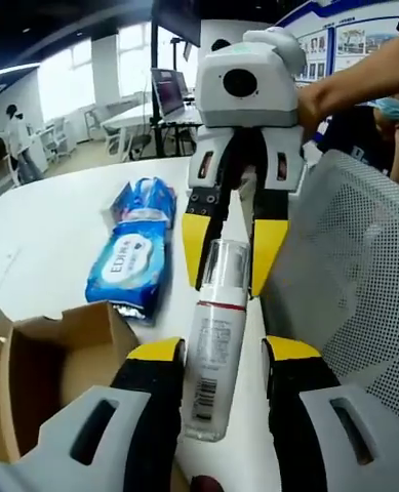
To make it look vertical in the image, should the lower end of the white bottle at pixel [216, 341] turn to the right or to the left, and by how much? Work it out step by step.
Ends: lower [200, 441]; upper [230, 239]
Result: Turn it 8 deg to the right
